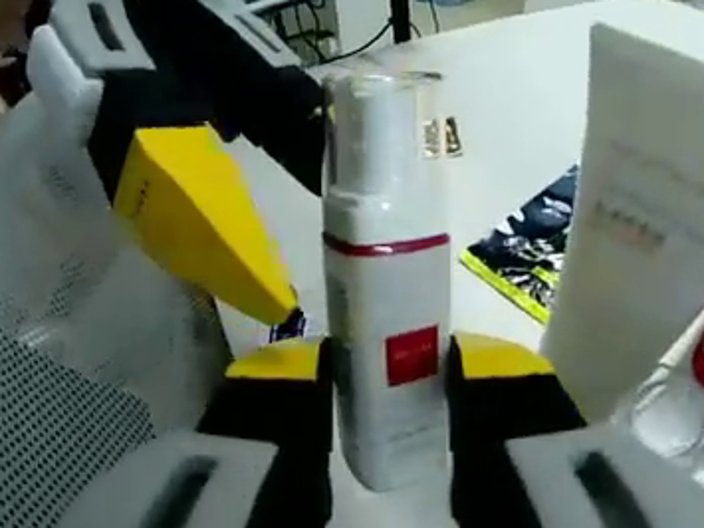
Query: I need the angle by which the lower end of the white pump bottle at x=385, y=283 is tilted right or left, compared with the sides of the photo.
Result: right by 3 degrees
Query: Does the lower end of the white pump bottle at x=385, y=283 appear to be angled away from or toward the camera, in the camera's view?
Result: away
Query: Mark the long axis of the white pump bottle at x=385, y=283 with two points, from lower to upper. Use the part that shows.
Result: x=397, y=490 and x=376, y=71
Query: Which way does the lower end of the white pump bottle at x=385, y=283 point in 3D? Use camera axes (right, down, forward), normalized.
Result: (0.06, 0.95, 0.30)
